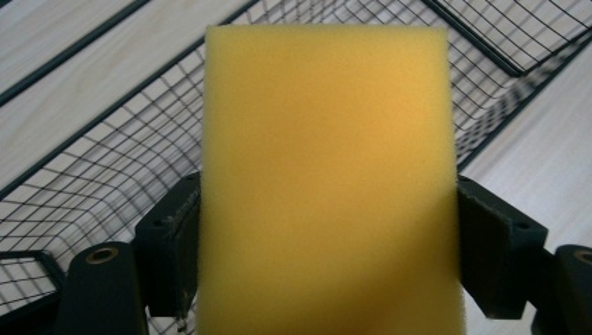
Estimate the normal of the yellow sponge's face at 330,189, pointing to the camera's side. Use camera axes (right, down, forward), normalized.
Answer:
[0.03, -0.06, -1.00]
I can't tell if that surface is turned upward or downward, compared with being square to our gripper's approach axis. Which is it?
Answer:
upward
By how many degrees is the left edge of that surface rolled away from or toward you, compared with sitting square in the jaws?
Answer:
2° toward me
